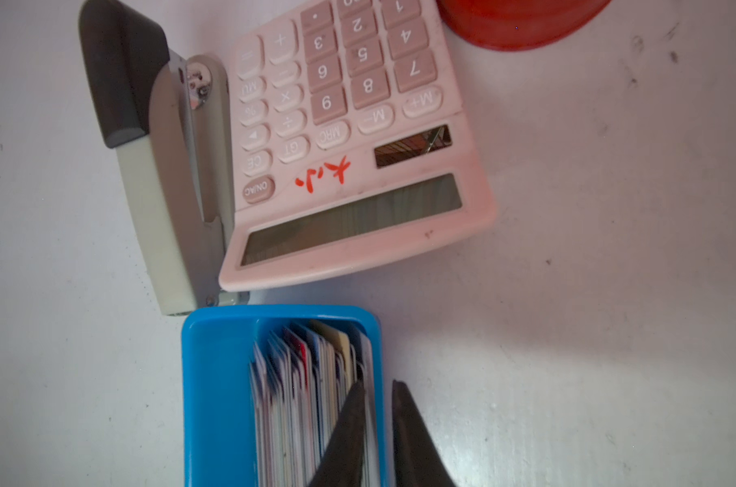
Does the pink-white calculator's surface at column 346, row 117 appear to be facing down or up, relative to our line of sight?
up

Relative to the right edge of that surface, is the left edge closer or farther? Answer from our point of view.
farther

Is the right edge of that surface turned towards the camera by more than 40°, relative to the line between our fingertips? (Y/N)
N

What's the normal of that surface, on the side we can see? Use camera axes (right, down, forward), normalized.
[-0.30, -0.17, -0.94]

